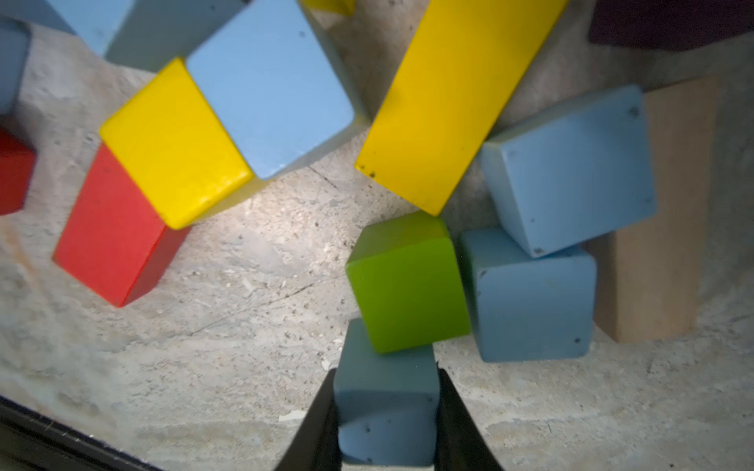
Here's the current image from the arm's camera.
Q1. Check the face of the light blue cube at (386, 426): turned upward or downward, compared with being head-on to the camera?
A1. Downward

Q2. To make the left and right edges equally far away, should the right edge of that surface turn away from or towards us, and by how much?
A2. Turn it away from us by 4°

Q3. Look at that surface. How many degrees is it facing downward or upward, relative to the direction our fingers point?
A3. Upward by 16°

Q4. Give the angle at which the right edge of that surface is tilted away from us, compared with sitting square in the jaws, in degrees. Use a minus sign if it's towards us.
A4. -3

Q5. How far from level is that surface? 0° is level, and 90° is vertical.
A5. 8°

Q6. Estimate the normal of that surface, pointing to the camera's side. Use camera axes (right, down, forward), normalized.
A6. x=-0.08, y=0.20, z=-0.98

